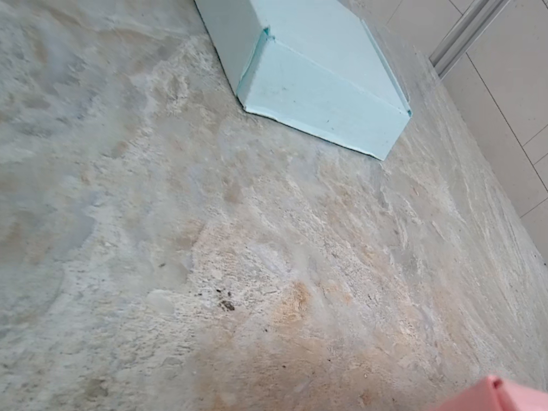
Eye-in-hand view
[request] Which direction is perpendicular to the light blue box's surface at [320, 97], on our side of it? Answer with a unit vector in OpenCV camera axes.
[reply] x=0.40, y=0.67, z=-0.63
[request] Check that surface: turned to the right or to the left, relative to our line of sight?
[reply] right
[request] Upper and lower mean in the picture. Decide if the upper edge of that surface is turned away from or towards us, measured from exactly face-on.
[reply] towards
